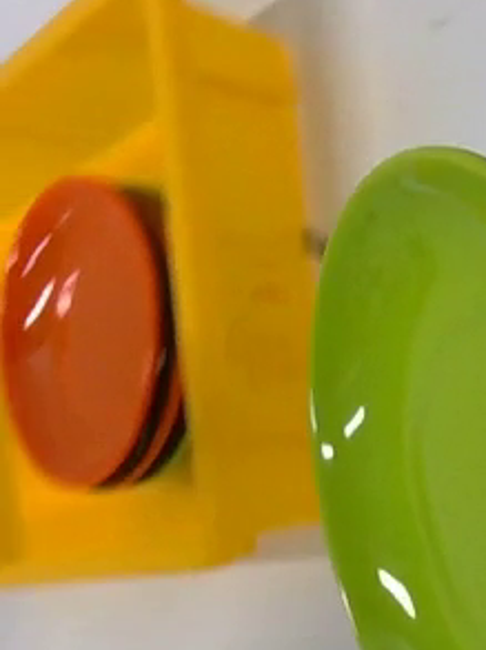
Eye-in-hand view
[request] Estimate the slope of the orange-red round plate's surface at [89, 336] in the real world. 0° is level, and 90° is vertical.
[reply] 1 deg
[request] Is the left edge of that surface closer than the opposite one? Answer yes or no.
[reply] no
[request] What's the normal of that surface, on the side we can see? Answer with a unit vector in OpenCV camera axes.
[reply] (-0.86, -0.07, -0.51)
